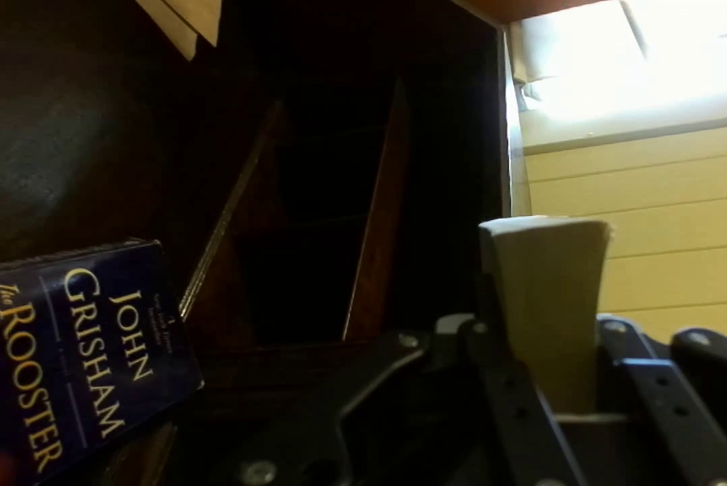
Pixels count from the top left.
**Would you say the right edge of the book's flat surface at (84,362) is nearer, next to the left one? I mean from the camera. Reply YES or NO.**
NO

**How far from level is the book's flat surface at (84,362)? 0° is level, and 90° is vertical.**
2 degrees

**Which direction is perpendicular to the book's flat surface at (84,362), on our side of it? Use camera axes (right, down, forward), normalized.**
x=0.92, y=-0.13, z=-0.37

